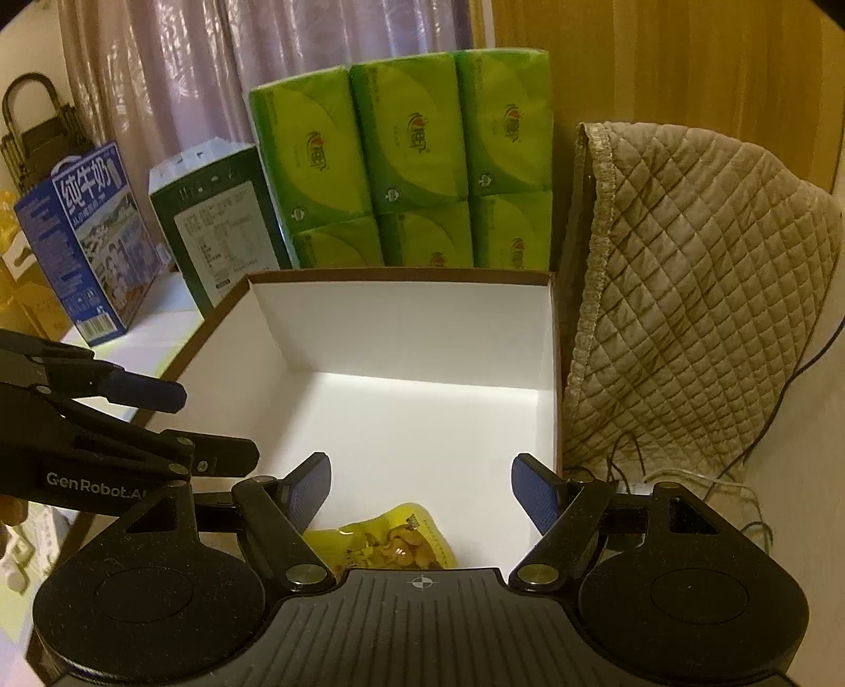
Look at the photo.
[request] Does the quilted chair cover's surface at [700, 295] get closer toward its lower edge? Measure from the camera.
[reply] No
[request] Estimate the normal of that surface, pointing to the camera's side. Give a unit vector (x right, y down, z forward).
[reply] x=-0.13, y=0.53, z=-0.84
